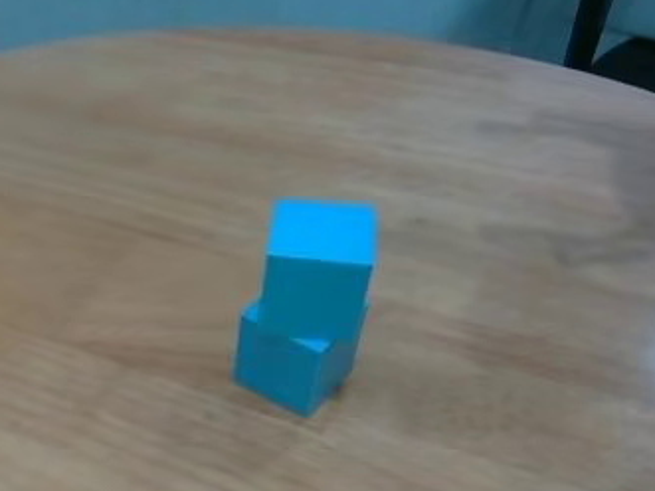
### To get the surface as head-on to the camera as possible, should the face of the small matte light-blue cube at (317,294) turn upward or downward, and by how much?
turn it 38 deg up

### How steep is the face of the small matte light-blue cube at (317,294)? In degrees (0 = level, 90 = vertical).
90 deg

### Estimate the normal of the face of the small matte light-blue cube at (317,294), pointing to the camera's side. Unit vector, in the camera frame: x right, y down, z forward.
[-0.05, 0.56, -0.82]

